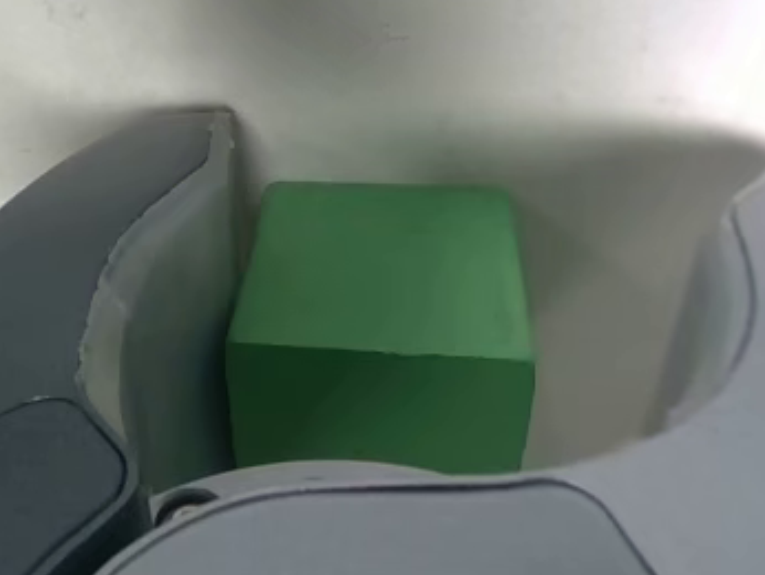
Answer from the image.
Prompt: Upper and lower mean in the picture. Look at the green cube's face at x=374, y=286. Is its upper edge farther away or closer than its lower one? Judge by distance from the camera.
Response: Farther away

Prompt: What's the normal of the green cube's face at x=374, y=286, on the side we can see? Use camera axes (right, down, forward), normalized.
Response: x=0.04, y=-0.74, z=-0.67

